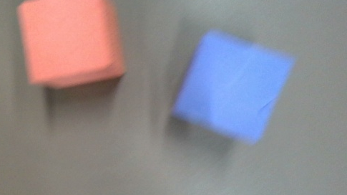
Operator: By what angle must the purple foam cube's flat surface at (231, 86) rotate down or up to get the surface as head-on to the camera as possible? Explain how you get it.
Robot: Normal (right, down, forward): x=0.05, y=-0.03, z=-1.00
Result: Turn it down by 4 degrees
